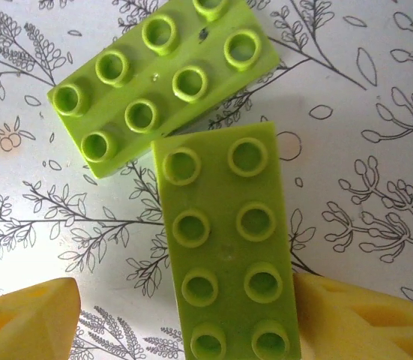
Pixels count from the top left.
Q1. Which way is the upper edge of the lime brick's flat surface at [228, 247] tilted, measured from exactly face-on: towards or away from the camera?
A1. towards

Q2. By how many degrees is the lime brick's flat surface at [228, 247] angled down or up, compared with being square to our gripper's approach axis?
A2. up by 18°

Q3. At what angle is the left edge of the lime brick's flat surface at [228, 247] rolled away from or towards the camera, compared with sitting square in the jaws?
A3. away by 7°

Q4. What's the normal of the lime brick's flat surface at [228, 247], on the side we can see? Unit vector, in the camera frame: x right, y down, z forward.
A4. x=-0.04, y=0.12, z=-0.99

